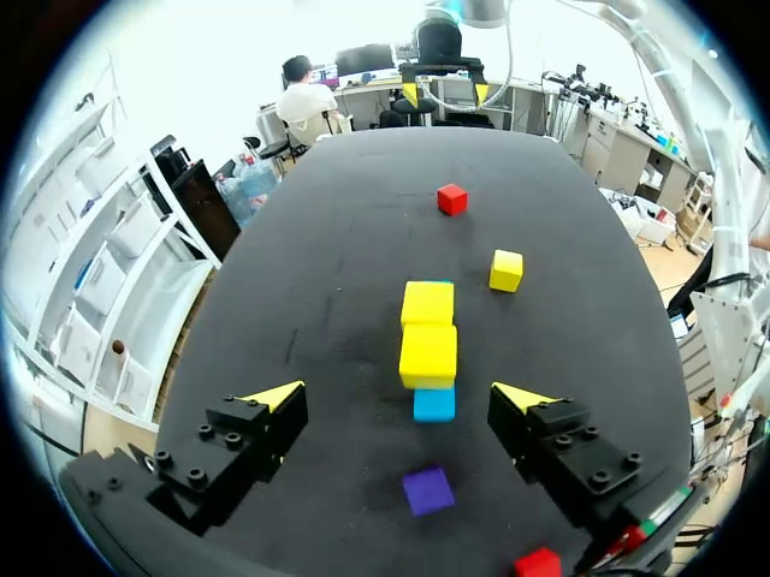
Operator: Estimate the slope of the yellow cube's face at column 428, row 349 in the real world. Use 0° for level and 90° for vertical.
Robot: 2 degrees.
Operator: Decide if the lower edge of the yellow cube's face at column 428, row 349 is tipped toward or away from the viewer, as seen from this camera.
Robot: Toward.
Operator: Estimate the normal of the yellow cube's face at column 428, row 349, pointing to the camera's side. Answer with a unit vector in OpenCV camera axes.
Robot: x=-0.10, y=-0.60, z=-0.80
